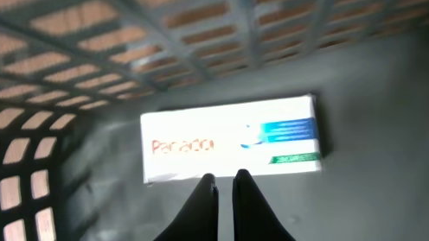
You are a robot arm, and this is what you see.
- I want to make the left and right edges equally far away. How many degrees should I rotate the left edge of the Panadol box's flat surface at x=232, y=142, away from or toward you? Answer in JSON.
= {"turn": "toward", "degrees": 8}
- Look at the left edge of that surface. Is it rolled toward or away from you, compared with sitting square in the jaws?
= Away.
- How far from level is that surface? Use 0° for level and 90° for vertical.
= 1°.
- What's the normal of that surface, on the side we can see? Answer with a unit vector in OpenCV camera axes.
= x=-0.20, y=0.04, z=-0.98
